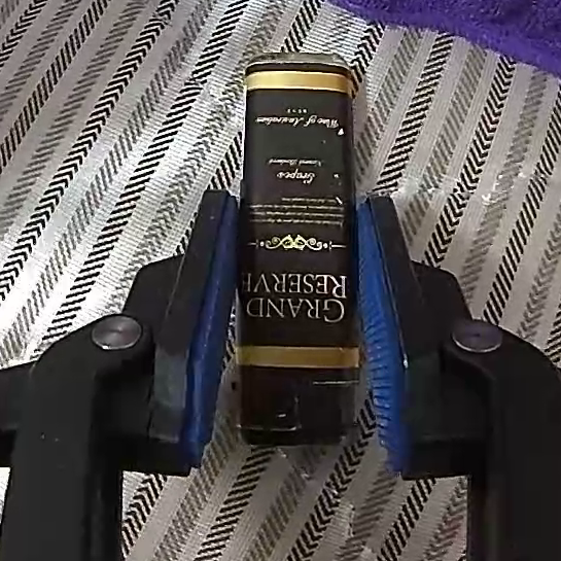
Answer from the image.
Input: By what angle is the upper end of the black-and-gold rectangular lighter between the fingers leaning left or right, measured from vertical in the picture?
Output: 0°
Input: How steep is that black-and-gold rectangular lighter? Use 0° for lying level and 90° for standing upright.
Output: 2°
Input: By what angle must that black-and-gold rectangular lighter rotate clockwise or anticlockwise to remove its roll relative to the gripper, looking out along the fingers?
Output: 0°
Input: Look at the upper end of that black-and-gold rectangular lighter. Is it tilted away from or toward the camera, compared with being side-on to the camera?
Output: away
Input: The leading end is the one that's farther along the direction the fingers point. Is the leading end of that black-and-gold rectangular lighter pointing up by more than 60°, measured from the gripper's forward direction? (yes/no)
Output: no
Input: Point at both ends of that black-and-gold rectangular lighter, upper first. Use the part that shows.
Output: (299, 54) and (299, 444)
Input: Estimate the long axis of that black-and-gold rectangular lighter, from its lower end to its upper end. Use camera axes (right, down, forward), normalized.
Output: [0.01, -0.99, 0.14]
